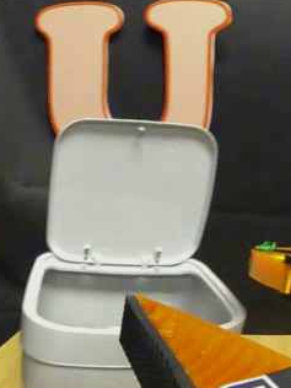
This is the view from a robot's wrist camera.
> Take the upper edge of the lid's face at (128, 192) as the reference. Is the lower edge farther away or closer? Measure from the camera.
farther away
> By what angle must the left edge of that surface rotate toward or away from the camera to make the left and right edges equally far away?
turn it 9° away from the camera
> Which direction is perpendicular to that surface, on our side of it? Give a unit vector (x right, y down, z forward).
x=0.19, y=0.33, z=-0.93
